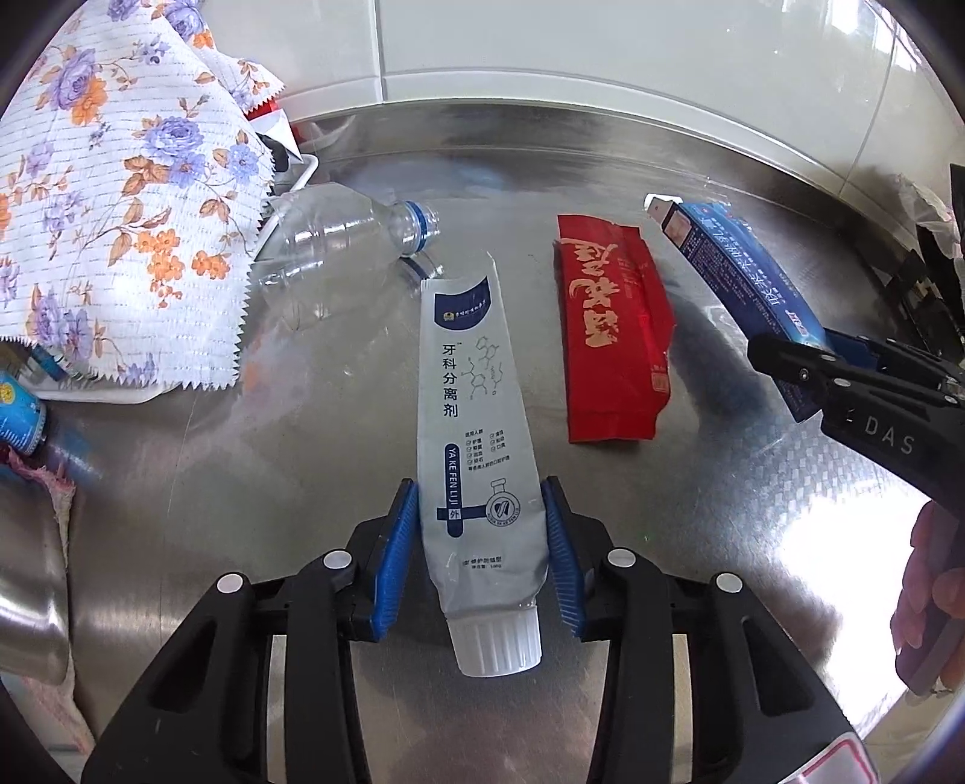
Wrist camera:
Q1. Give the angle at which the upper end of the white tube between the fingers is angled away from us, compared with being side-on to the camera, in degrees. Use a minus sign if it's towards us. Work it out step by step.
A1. Ends: upper (456, 268); lower (499, 675)
Axis, lower to upper (right, down, forward): (-0.10, -0.82, 0.57)
Result: 31

